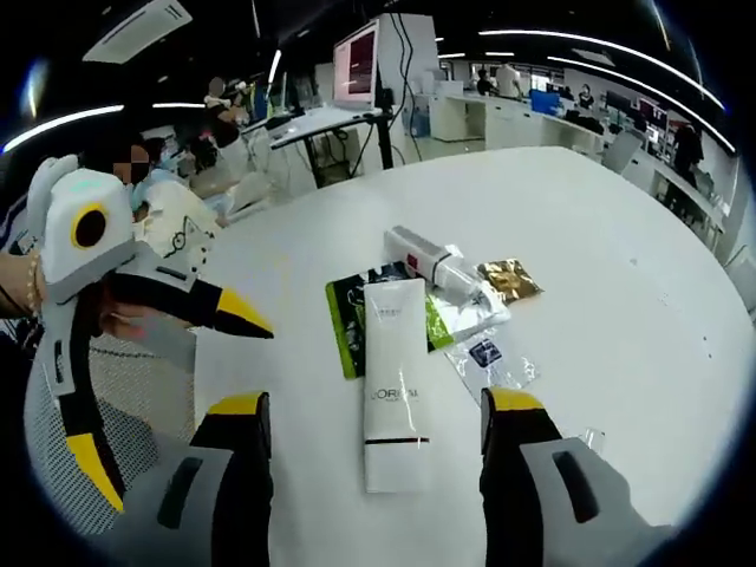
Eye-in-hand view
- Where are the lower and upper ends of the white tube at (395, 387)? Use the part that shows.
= (394, 492) and (393, 279)
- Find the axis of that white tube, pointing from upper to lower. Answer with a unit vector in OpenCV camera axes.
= (-0.03, 0.64, -0.77)
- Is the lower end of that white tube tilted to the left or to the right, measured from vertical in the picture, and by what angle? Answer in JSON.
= {"direction": "none", "degrees": 0}
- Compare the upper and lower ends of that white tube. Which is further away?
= Upper
